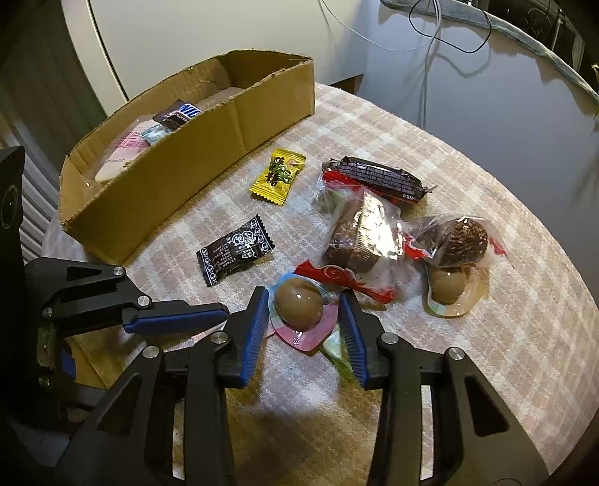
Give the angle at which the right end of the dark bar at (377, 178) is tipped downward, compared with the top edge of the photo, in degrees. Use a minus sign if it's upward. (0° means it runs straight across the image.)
19
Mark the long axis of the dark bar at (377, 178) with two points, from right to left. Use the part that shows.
(431, 198) and (323, 161)
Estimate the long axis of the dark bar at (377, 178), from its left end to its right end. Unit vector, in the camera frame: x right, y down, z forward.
[0.94, 0.32, -0.15]
